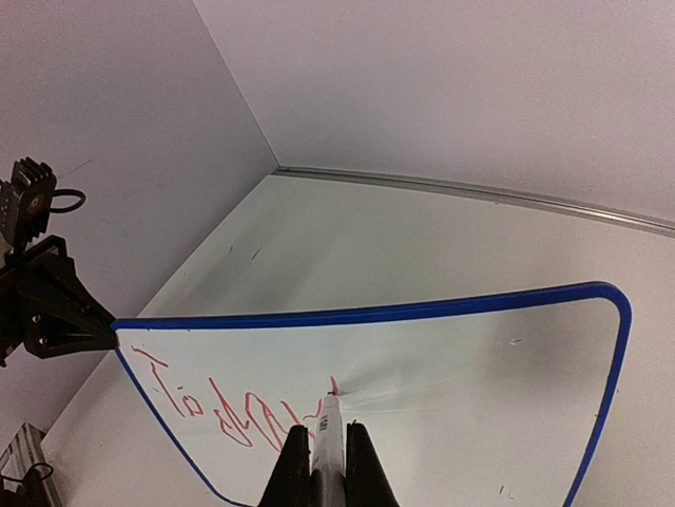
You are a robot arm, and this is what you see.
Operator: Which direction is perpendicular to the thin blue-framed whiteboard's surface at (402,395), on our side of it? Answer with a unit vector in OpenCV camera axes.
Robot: [-0.26, 0.41, -0.87]
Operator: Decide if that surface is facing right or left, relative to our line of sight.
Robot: Left
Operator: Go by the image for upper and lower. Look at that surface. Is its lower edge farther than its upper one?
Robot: Yes
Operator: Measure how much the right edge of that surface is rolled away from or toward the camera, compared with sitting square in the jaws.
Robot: Toward the camera by 16 degrees
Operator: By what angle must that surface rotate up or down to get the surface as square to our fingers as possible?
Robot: Turn it down by 1 degree
